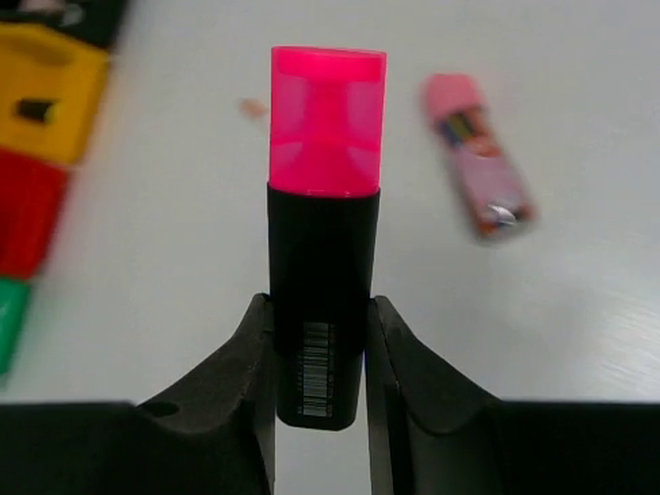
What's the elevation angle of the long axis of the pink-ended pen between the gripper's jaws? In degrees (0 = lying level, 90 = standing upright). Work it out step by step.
Ends: upper column 330, row 48; lower column 312, row 428
Axis, lower to upper (right, down, forward): (0.05, -0.91, -0.40)
Up: (-0.39, -0.14, -0.91)
Result: 28 degrees
